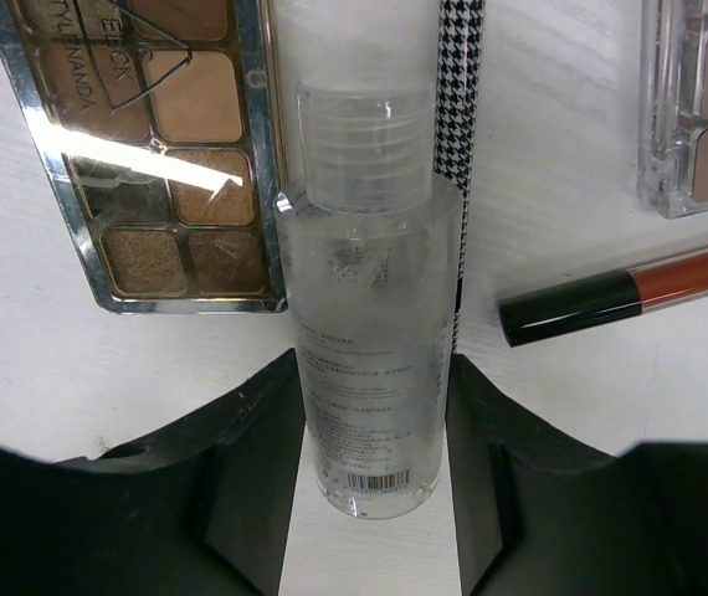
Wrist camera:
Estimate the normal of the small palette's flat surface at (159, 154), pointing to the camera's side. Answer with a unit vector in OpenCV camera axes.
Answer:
[0.02, 0.57, -0.82]
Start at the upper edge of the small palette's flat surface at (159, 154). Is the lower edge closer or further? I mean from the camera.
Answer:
Further
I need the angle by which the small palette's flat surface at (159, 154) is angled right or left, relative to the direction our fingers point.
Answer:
5° right
